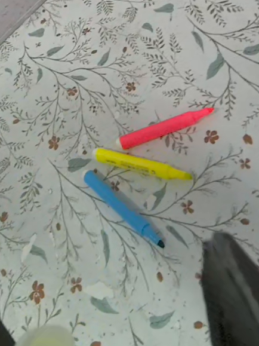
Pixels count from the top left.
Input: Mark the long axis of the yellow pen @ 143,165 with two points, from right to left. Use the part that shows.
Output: 192,178 and 95,153
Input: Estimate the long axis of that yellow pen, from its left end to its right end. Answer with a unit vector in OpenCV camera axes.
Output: [0.91, 0.21, -0.36]
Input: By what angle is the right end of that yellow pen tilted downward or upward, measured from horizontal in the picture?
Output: 14 deg down
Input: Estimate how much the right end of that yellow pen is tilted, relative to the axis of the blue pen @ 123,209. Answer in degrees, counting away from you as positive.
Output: 7
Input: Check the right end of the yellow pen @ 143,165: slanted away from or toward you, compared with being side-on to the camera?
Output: toward
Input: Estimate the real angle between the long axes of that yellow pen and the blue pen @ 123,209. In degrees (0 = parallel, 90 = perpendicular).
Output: 22 deg
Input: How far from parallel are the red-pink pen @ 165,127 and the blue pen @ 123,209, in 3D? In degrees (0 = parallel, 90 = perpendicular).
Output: 54 deg
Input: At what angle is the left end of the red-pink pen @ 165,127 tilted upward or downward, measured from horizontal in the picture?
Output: 20 deg down
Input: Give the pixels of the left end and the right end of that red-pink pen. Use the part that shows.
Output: 118,144 and 213,110
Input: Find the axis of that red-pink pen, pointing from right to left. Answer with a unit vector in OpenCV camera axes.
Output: [-0.94, 0.31, 0.16]
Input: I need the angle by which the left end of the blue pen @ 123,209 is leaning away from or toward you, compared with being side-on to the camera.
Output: 26 deg away
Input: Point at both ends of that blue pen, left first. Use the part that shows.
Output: 84,174 and 164,247
